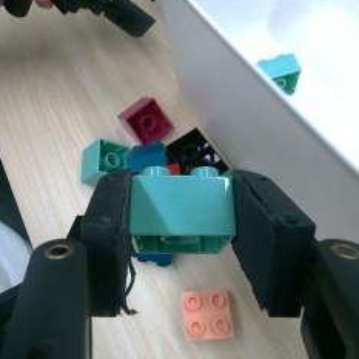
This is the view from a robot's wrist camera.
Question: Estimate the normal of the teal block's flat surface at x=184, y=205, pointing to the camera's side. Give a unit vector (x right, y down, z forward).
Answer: [0.08, -0.31, -0.95]

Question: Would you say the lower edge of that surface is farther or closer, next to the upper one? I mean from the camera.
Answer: closer

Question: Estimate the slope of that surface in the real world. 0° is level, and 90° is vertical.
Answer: 11 deg

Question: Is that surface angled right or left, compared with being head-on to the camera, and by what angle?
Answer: right by 6 deg

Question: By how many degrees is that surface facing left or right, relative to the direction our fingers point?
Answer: 0 deg

